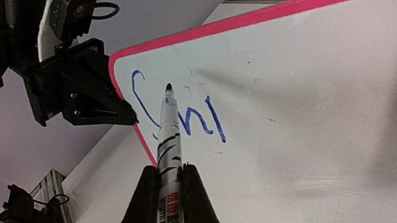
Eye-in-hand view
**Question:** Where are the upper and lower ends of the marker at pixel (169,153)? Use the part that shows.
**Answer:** (170,83) and (169,222)

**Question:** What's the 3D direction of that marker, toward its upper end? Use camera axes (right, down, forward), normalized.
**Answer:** x=-0.09, y=-0.63, z=0.77

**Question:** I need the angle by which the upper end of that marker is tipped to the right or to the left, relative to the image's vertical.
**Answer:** 1° to the right

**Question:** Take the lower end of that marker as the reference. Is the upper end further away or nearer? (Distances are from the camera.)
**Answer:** further away

